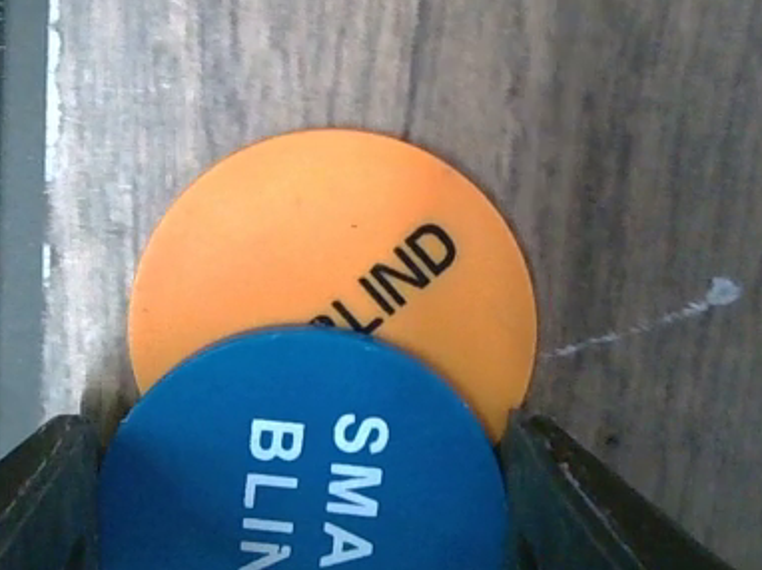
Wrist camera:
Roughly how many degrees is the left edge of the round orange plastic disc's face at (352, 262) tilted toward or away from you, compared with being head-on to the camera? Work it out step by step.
Normal (right, down, forward): (0.10, 0.21, -0.97)
Result: toward me by 4°
